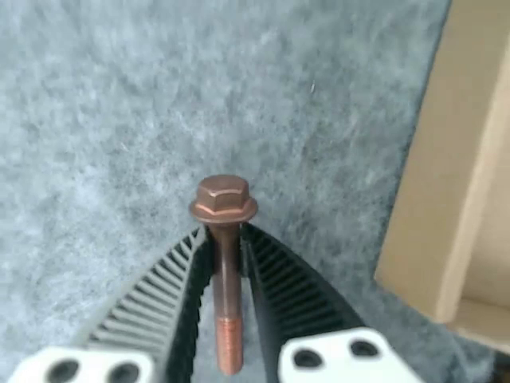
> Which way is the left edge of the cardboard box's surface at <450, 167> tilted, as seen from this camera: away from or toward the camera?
Away
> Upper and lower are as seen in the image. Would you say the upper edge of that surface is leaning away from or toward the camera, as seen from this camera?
Away
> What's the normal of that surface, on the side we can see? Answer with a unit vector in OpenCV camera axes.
[-0.97, -0.23, -0.06]
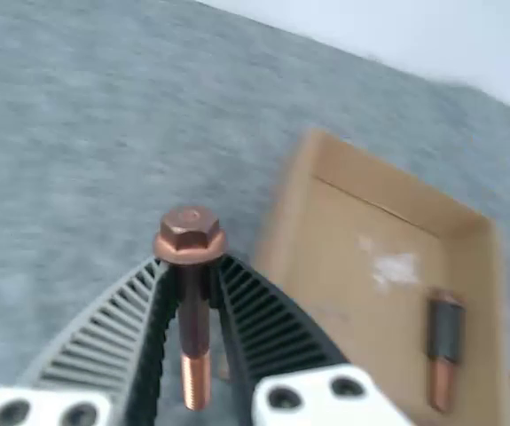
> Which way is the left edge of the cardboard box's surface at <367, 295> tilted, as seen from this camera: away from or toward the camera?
Toward
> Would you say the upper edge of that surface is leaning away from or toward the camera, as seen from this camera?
Away
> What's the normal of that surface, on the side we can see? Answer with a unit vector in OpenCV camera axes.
[0.38, -0.43, -0.82]
